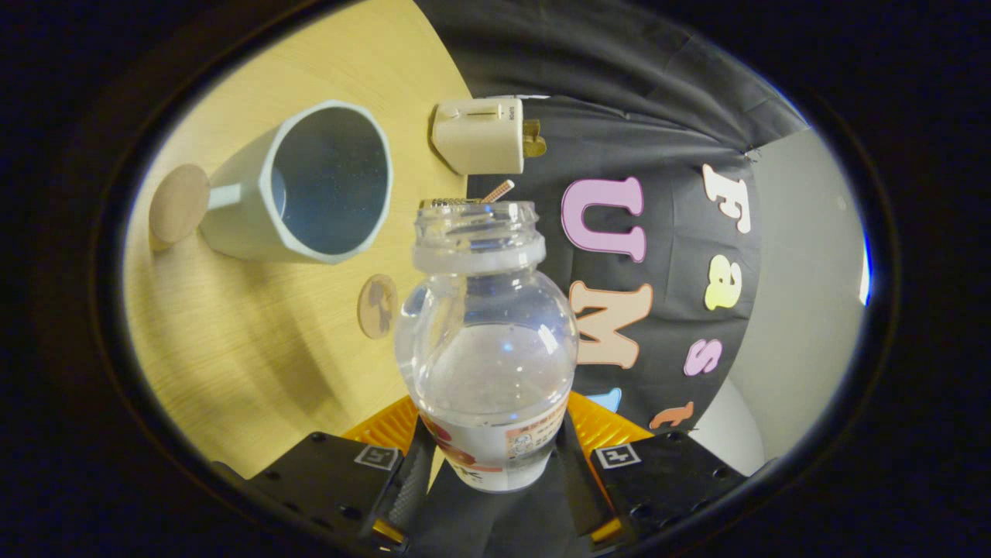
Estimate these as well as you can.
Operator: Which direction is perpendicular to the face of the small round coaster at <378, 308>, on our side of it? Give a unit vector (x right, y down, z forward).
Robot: x=0.99, y=0.01, z=-0.12
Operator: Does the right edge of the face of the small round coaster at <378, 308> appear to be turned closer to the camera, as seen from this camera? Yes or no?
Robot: no
